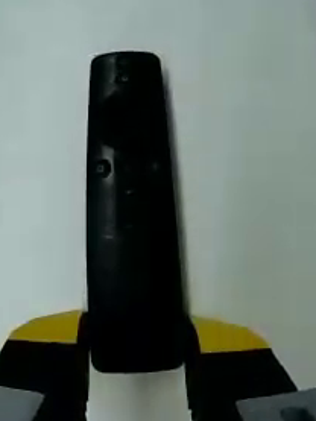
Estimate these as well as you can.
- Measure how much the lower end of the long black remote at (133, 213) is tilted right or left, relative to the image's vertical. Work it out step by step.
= Ends: lower (142, 372); upper (126, 52)
Result: 3 deg right
